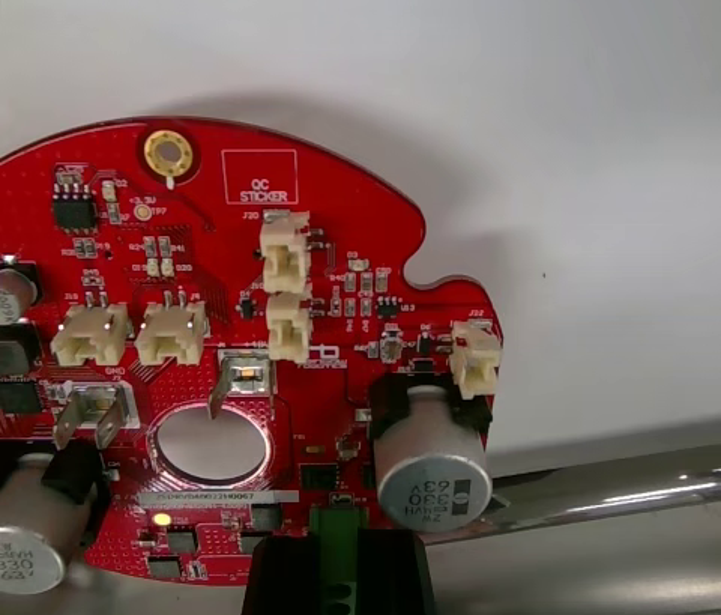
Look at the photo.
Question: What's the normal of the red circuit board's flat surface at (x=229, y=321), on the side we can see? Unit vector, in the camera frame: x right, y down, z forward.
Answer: (0.04, 0.51, -0.86)

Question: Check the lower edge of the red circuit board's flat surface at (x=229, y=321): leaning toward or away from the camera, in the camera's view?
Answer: away

